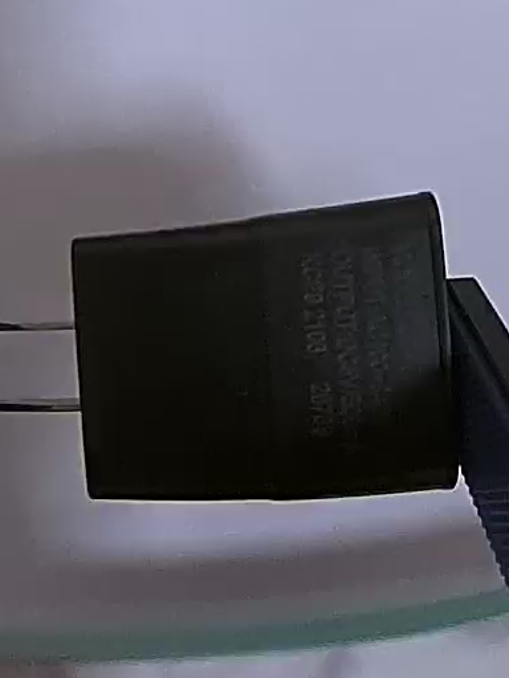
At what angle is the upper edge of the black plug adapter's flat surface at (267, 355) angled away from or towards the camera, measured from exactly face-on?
towards by 5 deg

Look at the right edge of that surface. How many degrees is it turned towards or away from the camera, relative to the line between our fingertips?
towards by 10 deg

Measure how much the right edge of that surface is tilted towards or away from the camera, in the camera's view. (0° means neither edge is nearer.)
towards by 6 deg

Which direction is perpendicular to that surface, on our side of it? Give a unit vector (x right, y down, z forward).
x=-0.11, y=0.06, z=-0.99

